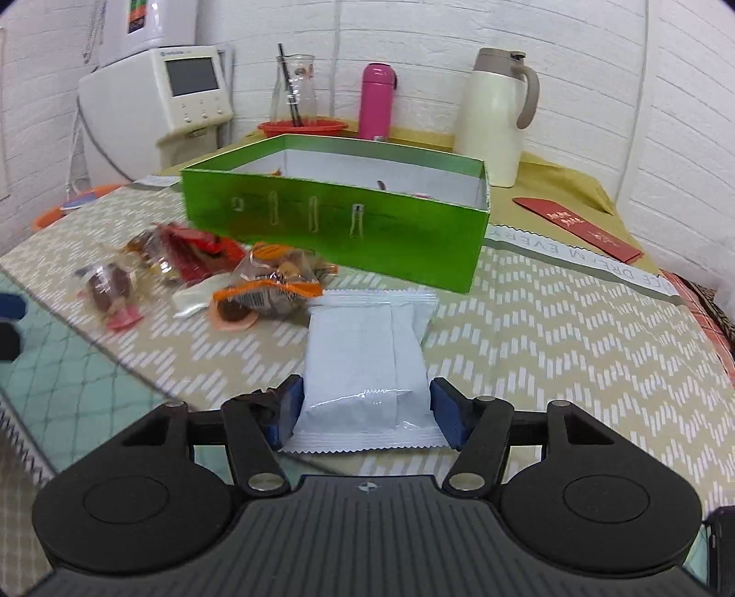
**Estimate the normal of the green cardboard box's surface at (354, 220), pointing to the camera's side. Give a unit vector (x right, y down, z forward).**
(-0.31, 0.55, -0.78)

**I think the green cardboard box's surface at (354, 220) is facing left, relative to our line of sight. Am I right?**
yes

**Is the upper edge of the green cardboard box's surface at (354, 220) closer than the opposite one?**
yes

